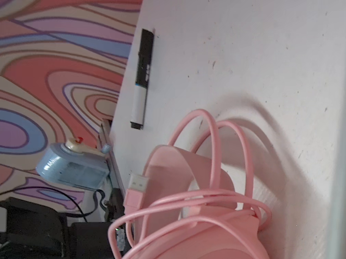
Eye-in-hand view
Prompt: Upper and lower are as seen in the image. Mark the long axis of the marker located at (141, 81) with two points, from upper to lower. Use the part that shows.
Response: (147, 30) and (136, 128)

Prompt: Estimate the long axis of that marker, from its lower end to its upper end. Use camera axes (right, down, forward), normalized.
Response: x=0.19, y=-0.98, z=0.06

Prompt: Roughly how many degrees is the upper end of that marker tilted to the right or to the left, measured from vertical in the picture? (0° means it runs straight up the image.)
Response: to the right by 7°

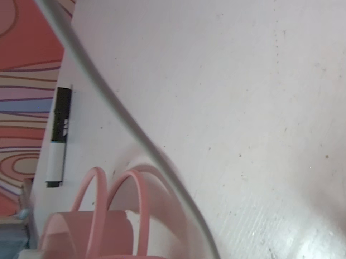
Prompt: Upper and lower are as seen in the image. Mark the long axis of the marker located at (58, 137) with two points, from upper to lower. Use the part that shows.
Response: (63, 87) and (53, 187)

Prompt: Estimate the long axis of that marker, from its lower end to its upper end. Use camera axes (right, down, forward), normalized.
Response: x=0.06, y=-0.99, z=0.15

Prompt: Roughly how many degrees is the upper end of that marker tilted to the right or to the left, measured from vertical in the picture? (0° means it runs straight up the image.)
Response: to the right by 6°

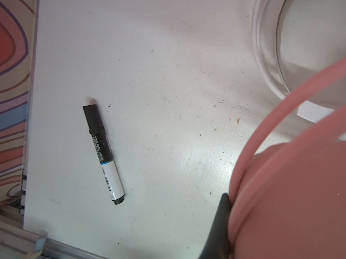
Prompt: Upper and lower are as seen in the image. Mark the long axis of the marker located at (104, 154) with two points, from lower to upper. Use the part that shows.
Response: (119, 203) and (89, 105)

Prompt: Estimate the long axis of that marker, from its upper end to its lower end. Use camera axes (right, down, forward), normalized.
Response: x=0.25, y=0.96, z=0.16

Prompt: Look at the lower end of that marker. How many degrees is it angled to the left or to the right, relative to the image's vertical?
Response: to the right by 17°

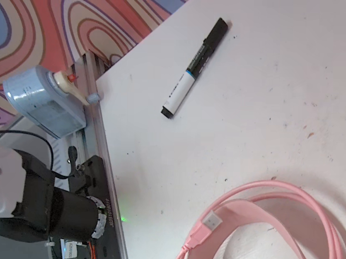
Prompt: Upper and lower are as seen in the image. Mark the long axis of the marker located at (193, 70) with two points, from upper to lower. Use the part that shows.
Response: (224, 21) and (164, 115)

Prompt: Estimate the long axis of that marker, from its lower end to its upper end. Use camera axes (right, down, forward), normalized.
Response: x=0.58, y=-0.81, z=0.00

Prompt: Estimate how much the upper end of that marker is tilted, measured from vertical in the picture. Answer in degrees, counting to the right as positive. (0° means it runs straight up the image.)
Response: 32

